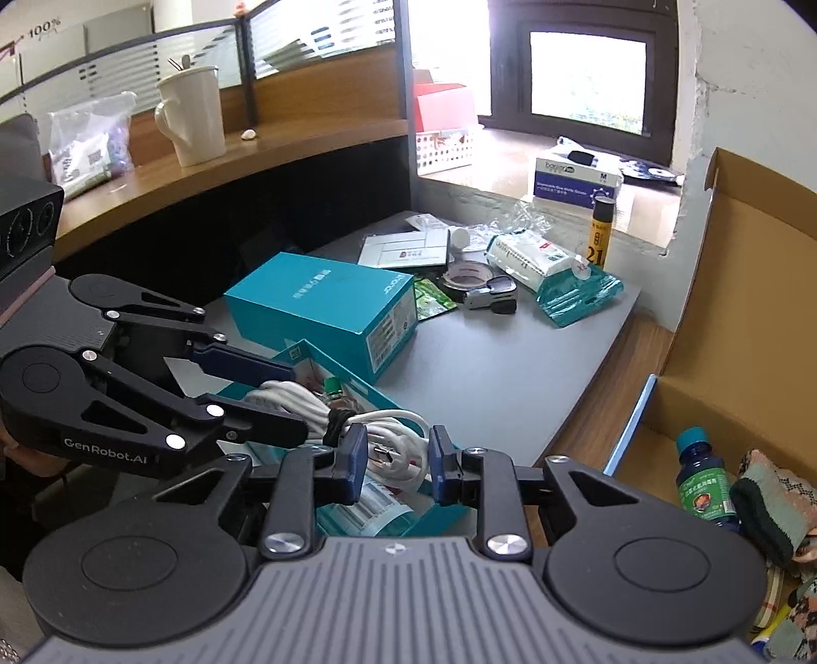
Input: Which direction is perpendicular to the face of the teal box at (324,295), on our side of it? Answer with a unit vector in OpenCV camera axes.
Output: x=-0.06, y=-0.76, z=-0.64
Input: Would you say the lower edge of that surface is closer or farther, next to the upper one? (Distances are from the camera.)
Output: closer
